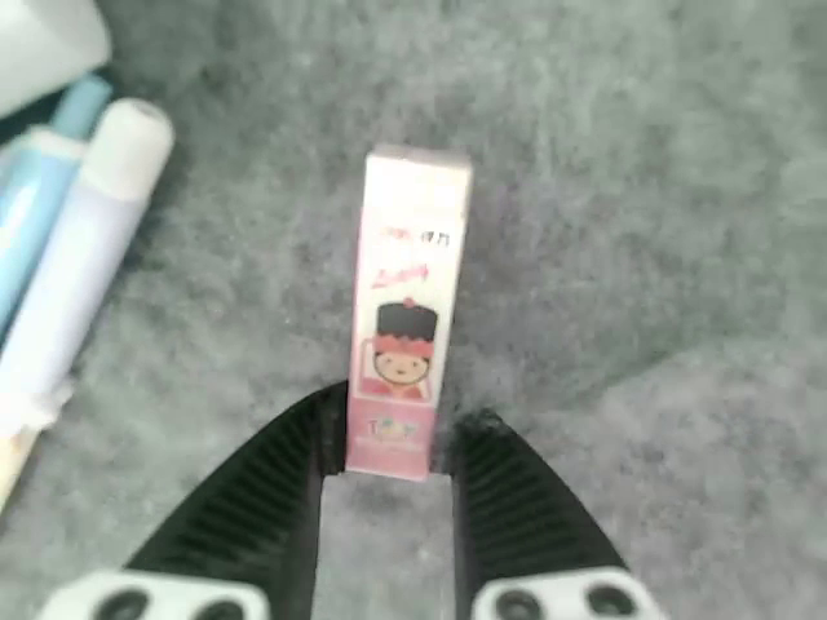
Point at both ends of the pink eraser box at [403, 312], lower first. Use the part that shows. [390, 477] and [417, 148]
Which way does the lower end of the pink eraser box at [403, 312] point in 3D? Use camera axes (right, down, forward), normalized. x=-0.08, y=0.89, z=0.45
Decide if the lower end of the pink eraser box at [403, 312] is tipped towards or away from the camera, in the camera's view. Away.
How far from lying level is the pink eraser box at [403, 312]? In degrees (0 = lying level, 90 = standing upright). 2 degrees.
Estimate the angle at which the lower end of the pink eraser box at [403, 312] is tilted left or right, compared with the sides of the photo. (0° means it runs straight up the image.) 5 degrees left.
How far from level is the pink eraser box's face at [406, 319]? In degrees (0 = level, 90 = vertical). 5 degrees.
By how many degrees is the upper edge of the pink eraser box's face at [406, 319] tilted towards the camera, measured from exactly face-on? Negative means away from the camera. 27
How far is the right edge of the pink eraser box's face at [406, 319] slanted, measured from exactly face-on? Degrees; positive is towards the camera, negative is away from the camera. 6
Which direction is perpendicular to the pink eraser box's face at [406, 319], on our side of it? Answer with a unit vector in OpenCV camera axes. x=-0.09, y=0.44, z=-0.89
